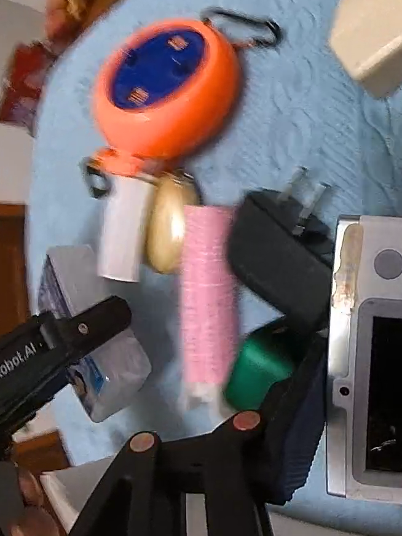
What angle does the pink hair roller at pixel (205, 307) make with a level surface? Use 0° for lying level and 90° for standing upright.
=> 6°.
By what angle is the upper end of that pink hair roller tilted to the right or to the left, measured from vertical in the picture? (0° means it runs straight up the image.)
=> Left by 2°.
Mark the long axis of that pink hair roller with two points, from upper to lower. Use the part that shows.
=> (208, 205) and (214, 408)
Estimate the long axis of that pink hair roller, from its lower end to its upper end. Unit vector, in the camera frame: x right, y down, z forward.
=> x=0.02, y=-1.00, z=0.05
